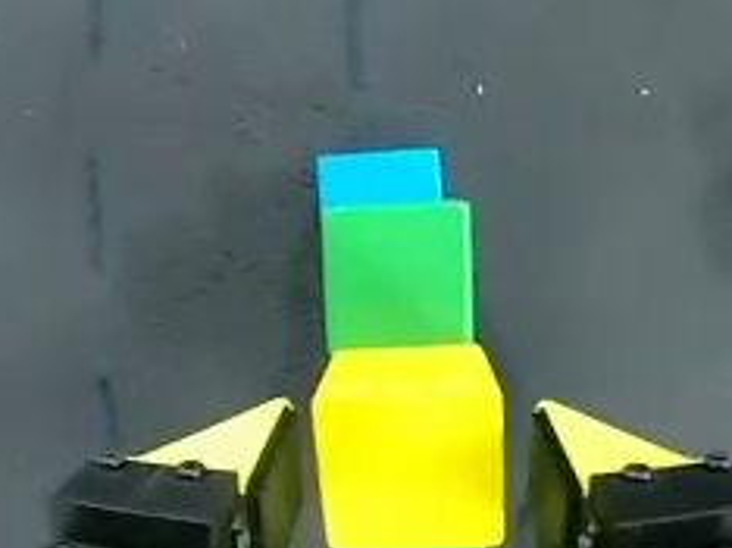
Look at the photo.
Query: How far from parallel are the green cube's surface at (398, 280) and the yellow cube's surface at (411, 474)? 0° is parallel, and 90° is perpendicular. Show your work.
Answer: Normal (right, down, forward): x=-0.07, y=0.13, z=-0.99
Other normal: x=-0.12, y=0.09, z=-0.99
Result: 4 degrees
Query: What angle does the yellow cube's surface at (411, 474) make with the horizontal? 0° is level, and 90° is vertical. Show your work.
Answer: Normal (right, down, forward): x=-0.12, y=0.09, z=-0.99
Up: x=-0.07, y=0.13, z=-0.99
Result: 3 degrees
